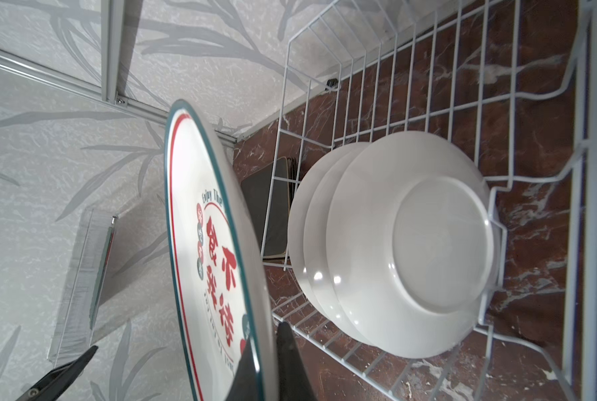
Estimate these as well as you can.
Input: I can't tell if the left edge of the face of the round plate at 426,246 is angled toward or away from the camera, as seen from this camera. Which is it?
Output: Toward the camera.
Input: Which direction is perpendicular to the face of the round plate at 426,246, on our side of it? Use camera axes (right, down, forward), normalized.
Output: x=0.37, y=-0.09, z=-0.92
